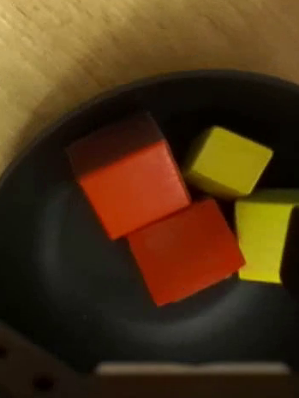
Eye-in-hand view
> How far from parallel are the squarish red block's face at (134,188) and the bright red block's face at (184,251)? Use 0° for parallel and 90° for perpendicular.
7°
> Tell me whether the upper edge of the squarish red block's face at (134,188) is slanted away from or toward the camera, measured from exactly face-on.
Toward
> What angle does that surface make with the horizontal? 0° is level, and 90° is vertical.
3°
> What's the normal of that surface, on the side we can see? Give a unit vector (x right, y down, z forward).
x=0.18, y=0.37, z=-0.91
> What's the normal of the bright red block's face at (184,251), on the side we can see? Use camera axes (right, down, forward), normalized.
x=0.15, y=0.27, z=-0.95
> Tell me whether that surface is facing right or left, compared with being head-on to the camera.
Right
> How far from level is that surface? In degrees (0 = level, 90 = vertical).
4°
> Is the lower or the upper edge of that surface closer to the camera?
Upper
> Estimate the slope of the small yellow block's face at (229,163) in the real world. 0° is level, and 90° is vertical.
2°
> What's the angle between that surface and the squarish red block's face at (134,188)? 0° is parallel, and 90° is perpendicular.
4°
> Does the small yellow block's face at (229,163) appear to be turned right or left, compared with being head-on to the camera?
Right
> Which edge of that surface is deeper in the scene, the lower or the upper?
Lower
